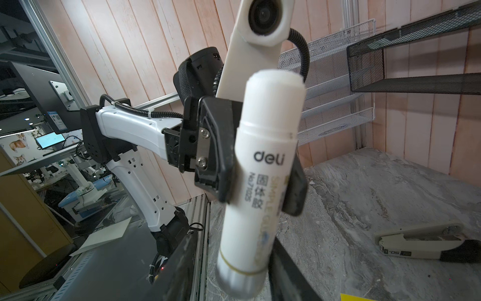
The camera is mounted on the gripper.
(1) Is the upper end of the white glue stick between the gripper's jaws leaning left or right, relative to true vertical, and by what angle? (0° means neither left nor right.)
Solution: Right by 26°
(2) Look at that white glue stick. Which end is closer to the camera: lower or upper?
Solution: Upper
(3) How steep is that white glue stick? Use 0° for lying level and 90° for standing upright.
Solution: 64°
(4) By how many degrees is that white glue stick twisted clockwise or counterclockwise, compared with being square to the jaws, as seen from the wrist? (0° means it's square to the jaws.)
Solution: Clockwise by 8°
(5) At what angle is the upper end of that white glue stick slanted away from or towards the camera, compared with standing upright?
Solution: Away by 4°
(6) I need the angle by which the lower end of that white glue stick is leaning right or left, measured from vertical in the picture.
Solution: Left by 10°
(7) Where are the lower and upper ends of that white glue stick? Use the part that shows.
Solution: x=237, y=298 and x=278, y=69
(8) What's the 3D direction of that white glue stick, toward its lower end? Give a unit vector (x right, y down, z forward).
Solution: [-0.15, 0.96, 0.24]
